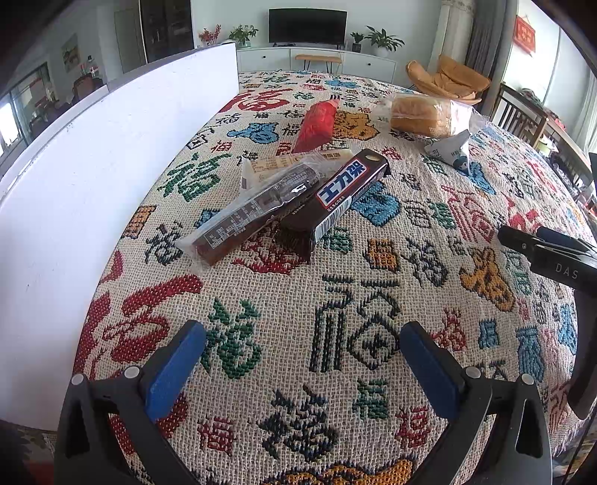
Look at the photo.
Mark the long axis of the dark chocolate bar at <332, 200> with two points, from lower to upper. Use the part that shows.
<284, 248> and <380, 153>
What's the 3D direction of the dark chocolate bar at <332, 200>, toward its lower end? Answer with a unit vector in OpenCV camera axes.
(-0.66, 0.69, -0.31)
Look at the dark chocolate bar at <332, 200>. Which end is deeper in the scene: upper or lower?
Upper
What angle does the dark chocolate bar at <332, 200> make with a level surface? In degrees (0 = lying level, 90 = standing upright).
9°
